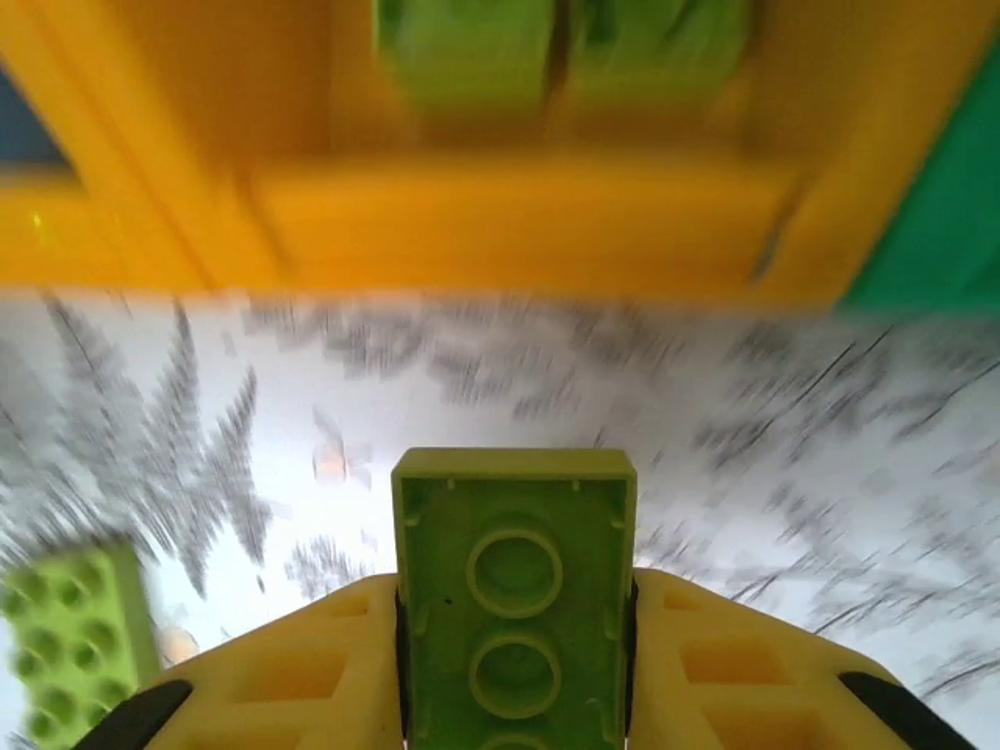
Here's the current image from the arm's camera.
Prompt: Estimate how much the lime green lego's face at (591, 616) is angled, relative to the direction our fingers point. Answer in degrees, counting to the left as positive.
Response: 1

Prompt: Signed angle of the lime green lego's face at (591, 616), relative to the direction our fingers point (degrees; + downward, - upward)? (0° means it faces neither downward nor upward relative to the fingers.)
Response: -20

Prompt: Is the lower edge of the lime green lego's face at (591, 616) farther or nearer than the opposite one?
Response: farther

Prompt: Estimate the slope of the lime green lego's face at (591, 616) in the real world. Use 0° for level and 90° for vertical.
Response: 5°

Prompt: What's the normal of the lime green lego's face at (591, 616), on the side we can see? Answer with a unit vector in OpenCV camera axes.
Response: x=-0.02, y=0.08, z=-1.00

